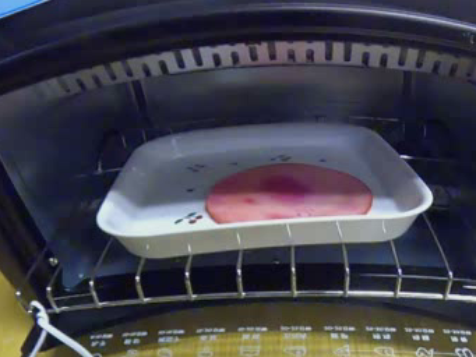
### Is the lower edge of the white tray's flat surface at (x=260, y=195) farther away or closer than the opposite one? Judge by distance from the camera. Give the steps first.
Normal (right, down, forward): x=-0.10, y=-0.87, z=-0.48
Result: Closer.

